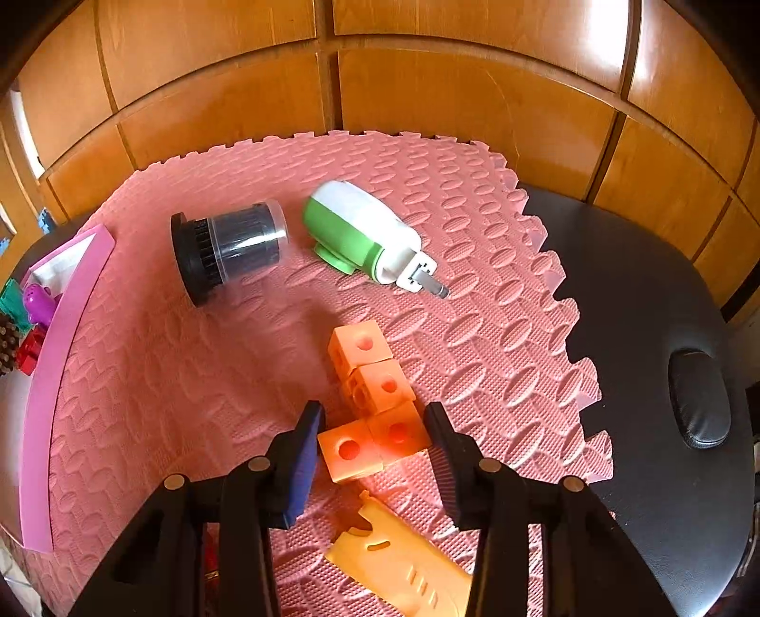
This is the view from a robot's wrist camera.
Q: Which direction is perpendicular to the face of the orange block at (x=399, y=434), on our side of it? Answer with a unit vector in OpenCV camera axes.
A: [0.05, -0.53, -0.84]
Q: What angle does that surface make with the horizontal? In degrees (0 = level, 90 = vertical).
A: 5°
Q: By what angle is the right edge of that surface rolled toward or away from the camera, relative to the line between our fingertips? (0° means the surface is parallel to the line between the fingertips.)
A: 2° away from the camera
